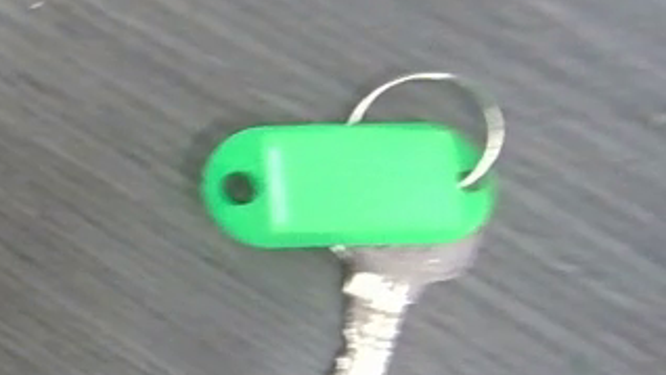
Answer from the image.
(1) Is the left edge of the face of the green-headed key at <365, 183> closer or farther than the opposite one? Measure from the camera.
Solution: closer
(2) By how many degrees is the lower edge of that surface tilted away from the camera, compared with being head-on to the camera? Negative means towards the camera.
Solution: -13
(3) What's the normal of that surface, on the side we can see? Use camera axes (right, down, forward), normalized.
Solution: [0.44, -0.20, -0.88]
